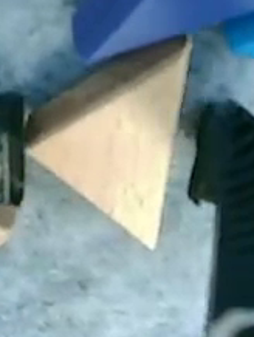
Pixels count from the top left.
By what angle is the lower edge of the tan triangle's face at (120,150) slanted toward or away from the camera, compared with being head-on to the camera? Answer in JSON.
{"direction": "away", "degrees": 46}
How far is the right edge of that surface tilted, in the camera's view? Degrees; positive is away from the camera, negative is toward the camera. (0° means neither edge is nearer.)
-1
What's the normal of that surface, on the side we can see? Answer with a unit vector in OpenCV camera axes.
(0.00, 0.73, -0.68)
